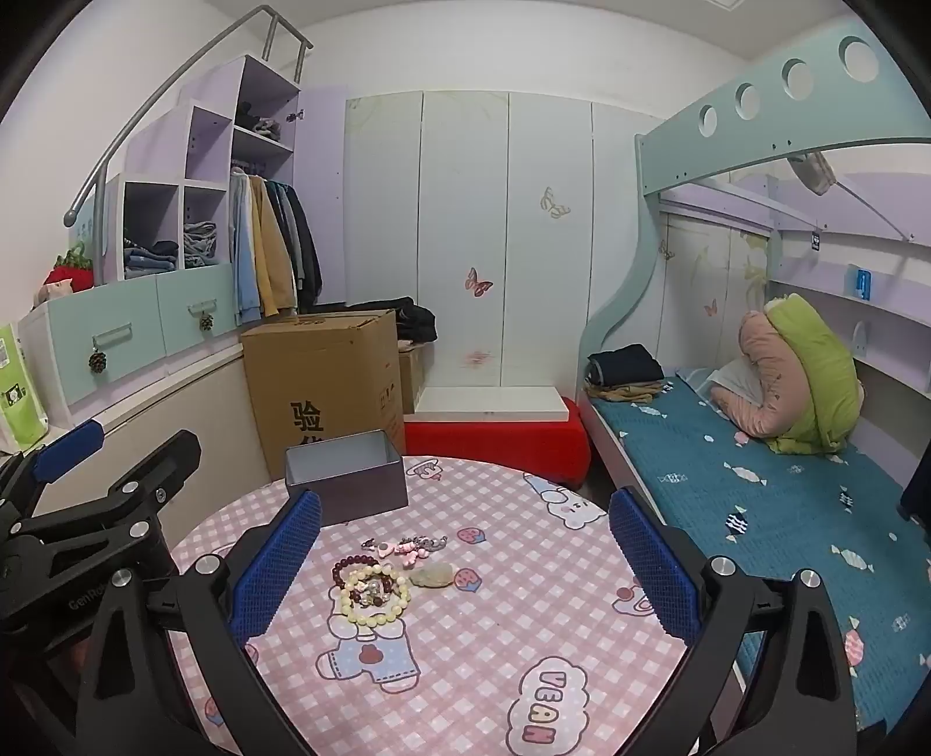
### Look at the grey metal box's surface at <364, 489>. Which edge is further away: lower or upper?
lower

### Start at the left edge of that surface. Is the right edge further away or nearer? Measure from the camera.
further away

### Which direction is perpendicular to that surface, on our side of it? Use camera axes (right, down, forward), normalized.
(0.47, 0.26, -0.84)

